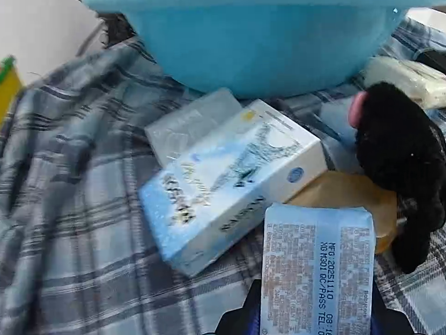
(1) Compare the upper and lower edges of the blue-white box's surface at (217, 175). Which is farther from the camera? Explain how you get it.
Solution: Normal (right, down, forward): x=-0.41, y=-0.63, z=-0.66
Result: Upper.
